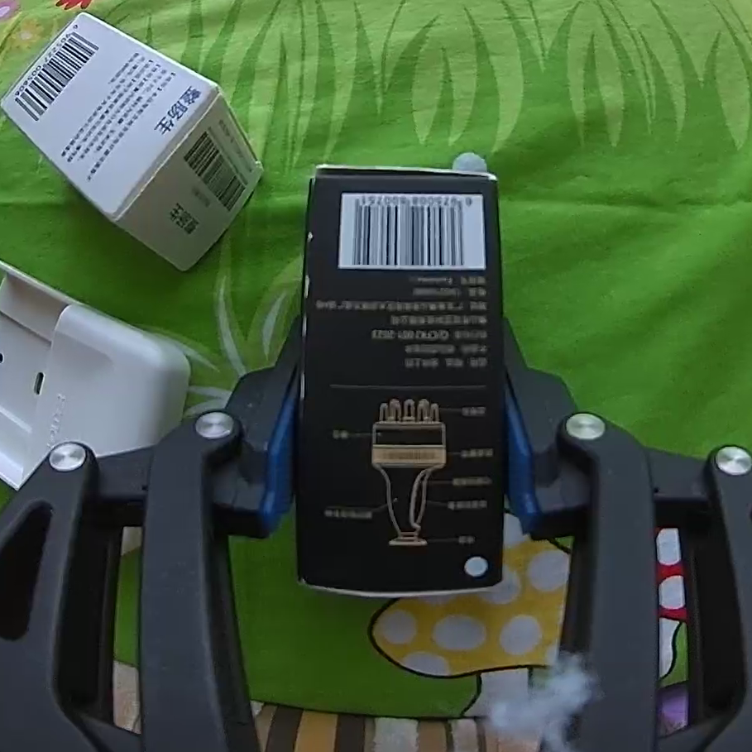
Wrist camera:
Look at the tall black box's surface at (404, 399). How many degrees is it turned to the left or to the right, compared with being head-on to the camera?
0°
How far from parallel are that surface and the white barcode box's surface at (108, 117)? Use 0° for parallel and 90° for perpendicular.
3°
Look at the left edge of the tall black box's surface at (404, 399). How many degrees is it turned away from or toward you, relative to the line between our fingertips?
0°
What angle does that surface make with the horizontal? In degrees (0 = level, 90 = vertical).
2°
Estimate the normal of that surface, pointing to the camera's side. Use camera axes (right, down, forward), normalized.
x=-0.05, y=-0.01, z=-1.00
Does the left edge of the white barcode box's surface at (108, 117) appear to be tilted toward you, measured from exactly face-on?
no
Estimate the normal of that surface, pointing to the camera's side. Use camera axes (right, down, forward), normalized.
x=-0.10, y=-0.05, z=-0.99
